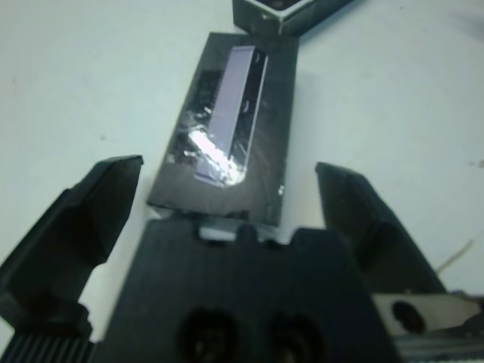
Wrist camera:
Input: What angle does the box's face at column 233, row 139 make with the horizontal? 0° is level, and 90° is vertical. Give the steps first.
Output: Normal (right, down, forward): [0.00, -0.40, -0.92]
Up: [-0.03, -0.40, -0.91]
Result: 1°
